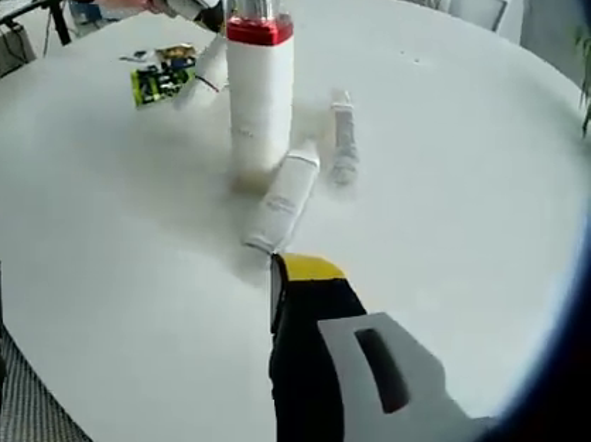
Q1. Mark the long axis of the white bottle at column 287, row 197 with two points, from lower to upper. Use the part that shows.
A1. column 258, row 252 and column 312, row 141

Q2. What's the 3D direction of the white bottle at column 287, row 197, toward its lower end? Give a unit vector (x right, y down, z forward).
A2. [-0.33, 0.73, -0.60]

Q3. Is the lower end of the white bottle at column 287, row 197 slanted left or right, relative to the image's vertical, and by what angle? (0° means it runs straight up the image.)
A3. Left by 26 deg.

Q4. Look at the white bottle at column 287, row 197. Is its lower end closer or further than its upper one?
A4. Closer.

